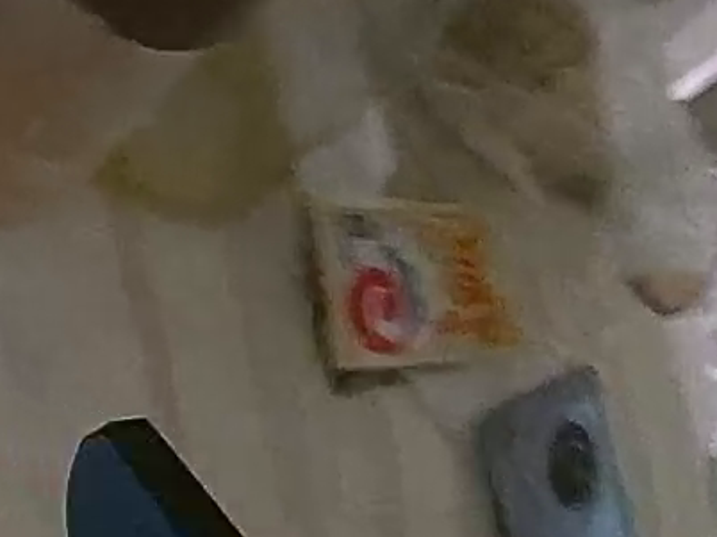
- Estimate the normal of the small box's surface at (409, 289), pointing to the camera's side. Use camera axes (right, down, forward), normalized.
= (0.67, -0.23, -0.71)
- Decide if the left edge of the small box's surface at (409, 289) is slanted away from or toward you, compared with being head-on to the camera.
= toward me
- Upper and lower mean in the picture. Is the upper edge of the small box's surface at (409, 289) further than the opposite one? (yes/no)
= yes
